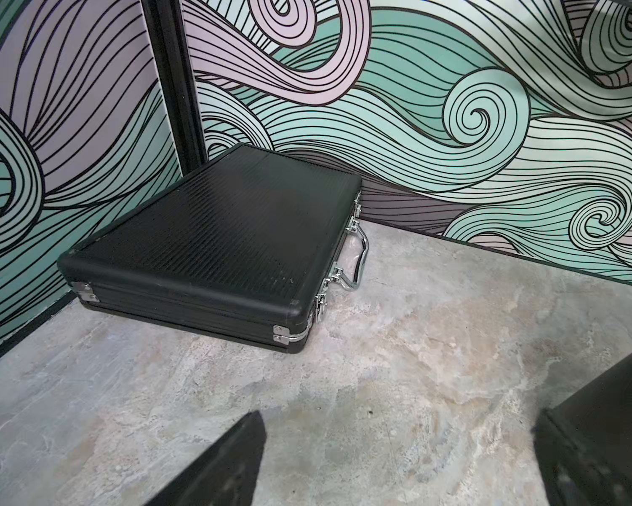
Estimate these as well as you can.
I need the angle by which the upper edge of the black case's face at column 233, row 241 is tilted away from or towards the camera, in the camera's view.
52° away

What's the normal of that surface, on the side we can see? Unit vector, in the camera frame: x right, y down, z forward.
(0.01, -0.77, -0.64)

